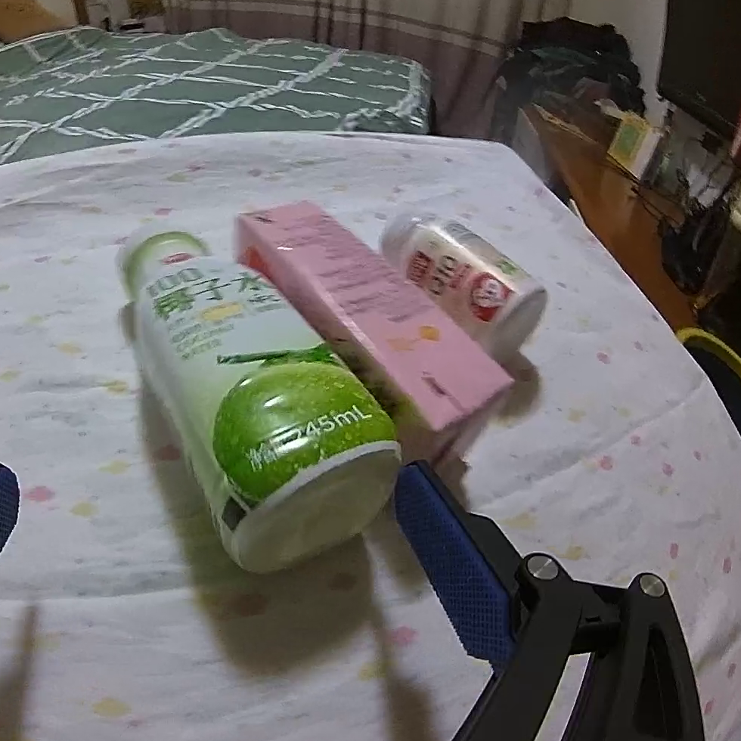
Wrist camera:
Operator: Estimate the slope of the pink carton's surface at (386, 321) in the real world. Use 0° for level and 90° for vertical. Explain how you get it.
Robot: Normal (right, down, forward): [0.23, -0.66, -0.72]
Up: [0.24, -0.65, -0.72]
Result: 1°
